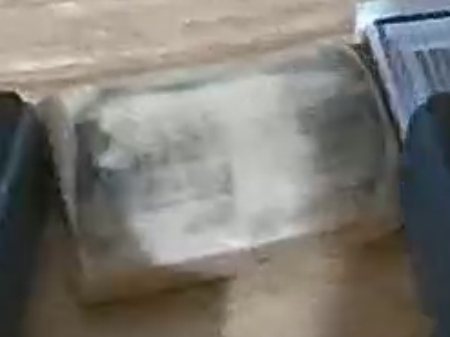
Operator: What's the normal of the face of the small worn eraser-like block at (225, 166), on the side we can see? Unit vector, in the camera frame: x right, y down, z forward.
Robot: x=0.19, y=-0.35, z=-0.92
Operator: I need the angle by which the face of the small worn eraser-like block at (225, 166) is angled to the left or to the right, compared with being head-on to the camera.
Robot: to the right by 12 deg
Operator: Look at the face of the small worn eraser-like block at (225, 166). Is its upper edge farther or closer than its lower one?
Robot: farther
